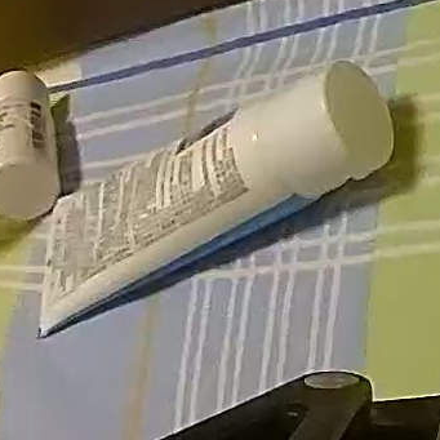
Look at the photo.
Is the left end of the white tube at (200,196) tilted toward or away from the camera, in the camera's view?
away from the camera

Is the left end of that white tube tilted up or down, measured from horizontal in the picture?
down

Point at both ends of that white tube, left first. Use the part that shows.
(18,292) and (387,104)

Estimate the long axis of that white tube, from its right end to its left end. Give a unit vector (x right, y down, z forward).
(-0.66, 0.30, 0.69)

